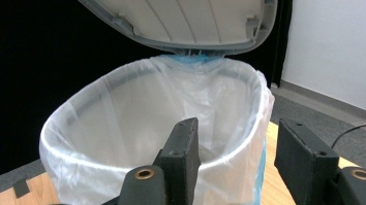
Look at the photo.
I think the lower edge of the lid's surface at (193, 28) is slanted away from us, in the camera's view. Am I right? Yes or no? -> yes
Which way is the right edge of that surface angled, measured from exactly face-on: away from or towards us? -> towards us
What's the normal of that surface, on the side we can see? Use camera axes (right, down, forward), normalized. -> (-0.23, 0.93, -0.28)
